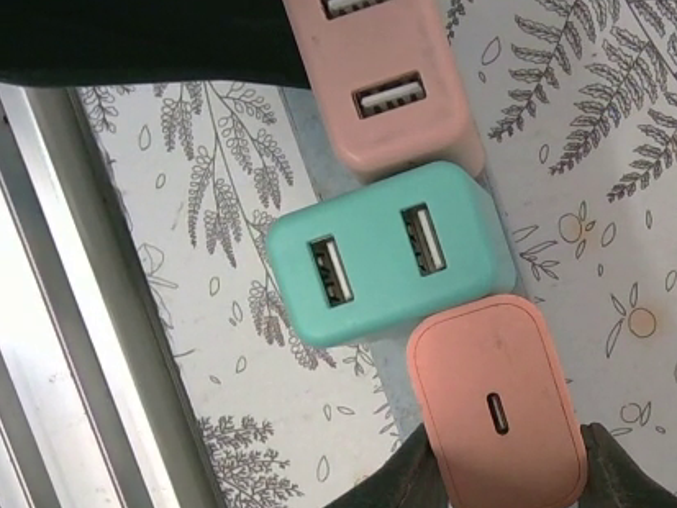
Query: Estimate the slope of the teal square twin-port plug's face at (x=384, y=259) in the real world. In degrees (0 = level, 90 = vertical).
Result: 1°.
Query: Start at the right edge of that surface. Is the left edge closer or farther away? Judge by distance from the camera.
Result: Farther away.
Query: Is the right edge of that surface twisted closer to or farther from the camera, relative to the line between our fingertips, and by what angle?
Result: Closer by 4°.
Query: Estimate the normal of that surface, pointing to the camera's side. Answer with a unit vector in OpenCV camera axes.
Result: [-0.34, -0.03, -0.94]
